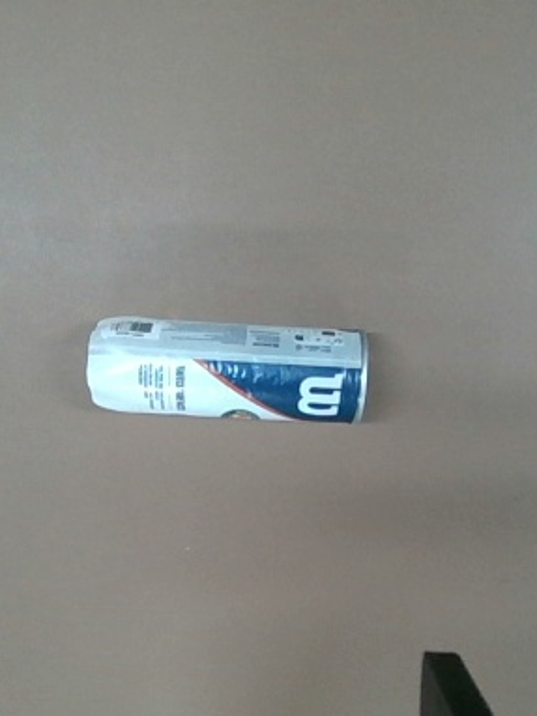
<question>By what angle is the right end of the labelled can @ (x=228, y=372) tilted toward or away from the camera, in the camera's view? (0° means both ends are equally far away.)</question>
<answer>Toward the camera by 6°.</answer>
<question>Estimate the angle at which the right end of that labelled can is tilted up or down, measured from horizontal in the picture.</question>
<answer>Down by 2°.</answer>
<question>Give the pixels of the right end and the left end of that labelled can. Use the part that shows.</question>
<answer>(x=367, y=377) and (x=87, y=366)</answer>
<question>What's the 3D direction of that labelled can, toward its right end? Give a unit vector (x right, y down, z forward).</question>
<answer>(1.00, 0.04, -0.05)</answer>
